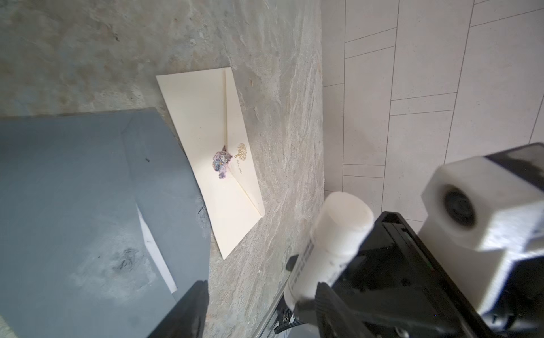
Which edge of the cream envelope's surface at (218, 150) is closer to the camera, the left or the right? left
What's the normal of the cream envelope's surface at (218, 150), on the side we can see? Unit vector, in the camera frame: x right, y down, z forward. [0.84, 0.05, -0.54]
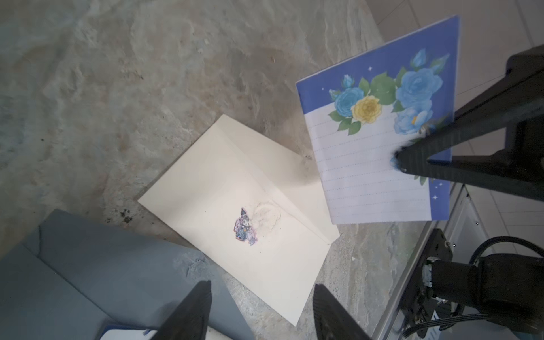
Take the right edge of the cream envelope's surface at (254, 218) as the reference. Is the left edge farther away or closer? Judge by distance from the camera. closer
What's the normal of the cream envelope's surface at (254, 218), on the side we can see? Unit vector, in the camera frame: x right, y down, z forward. [0.48, -0.20, -0.85]
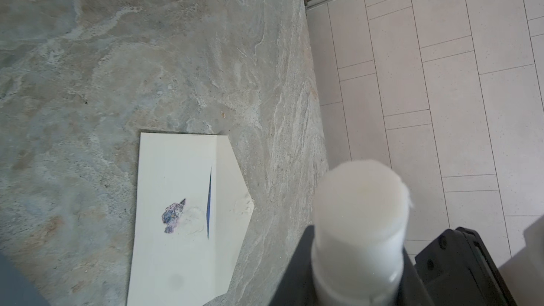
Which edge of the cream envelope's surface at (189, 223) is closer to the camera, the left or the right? left
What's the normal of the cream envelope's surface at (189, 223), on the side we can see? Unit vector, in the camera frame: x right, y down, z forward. [0.76, -0.06, -0.64]
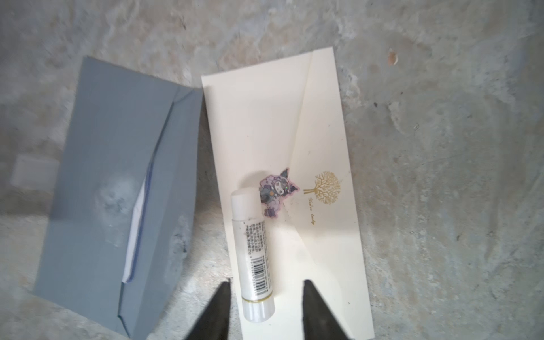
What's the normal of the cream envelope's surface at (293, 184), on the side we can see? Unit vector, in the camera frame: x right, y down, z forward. [-0.05, -0.03, -1.00]
